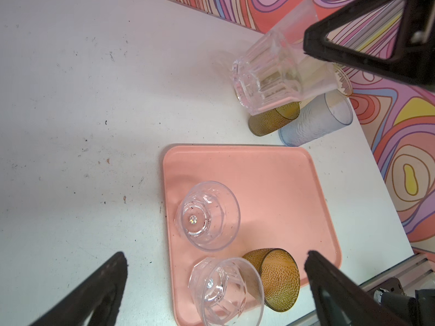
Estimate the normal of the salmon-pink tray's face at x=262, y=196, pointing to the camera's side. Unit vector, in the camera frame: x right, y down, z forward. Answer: (0.41, -0.33, -0.85)
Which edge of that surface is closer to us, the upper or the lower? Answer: The lower edge
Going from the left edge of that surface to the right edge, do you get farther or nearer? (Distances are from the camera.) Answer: Farther
